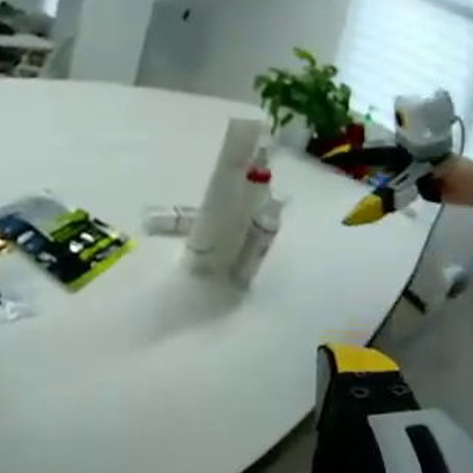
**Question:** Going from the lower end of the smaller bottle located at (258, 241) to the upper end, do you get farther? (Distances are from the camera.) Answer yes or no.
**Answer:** No

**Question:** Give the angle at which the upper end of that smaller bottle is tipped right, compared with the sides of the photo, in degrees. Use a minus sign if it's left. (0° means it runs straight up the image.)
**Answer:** 24

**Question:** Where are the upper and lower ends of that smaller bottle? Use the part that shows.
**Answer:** (276, 198) and (238, 283)

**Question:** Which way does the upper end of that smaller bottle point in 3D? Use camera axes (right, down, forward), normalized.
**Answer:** (0.34, -0.82, -0.46)

